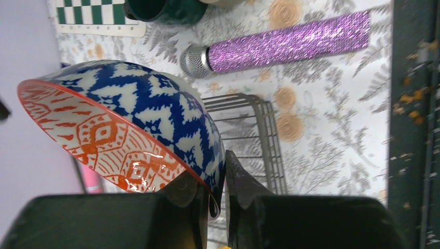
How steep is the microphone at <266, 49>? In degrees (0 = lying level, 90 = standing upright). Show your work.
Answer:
Ends: right <370, 30>; left <180, 65>
Axis, left to right (right, down, forward): (0.87, -0.02, -0.49)
Up: (-0.52, 0.23, -0.82)
Result: 3°
